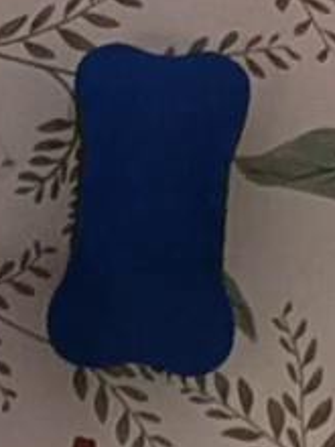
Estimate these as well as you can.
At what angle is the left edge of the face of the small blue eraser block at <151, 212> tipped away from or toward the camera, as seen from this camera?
2° toward the camera
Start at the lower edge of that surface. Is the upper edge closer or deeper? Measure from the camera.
deeper
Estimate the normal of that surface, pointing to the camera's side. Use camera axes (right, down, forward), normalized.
(0.06, -0.17, -0.98)
